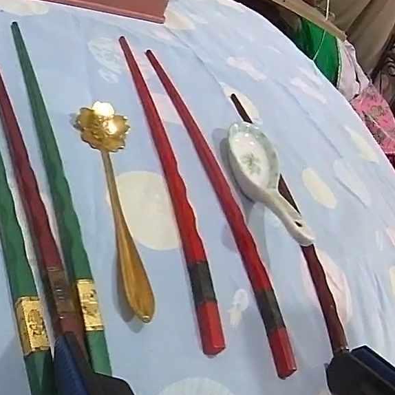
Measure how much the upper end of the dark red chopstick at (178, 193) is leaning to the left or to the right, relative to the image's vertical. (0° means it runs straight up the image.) to the left by 16 deg
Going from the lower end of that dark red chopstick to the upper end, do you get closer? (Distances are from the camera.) no
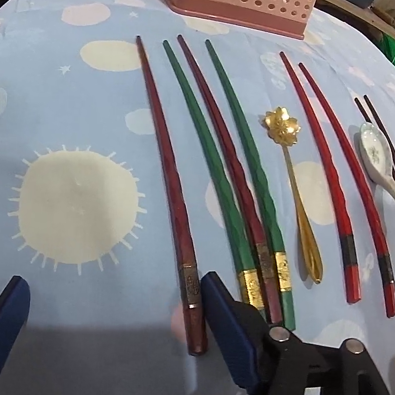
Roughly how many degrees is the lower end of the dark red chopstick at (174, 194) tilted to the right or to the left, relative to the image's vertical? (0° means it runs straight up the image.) to the right by 11 deg
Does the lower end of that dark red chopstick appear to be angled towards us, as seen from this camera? yes
